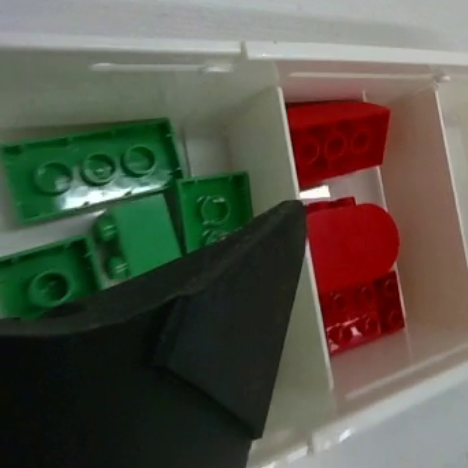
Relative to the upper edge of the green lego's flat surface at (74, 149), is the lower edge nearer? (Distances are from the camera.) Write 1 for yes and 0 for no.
1
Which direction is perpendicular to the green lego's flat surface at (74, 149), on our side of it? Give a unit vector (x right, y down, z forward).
[0.33, -0.08, -0.94]
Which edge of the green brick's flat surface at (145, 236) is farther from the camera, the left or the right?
Right.
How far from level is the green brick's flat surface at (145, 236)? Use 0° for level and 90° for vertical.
2 degrees.
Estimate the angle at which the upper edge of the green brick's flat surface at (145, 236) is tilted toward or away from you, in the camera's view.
4 degrees away.
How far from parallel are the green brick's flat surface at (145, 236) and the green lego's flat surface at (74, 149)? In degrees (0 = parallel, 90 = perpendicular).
1 degree.
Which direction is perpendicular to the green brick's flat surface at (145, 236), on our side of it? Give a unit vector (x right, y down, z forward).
[0.31, -0.06, -0.95]
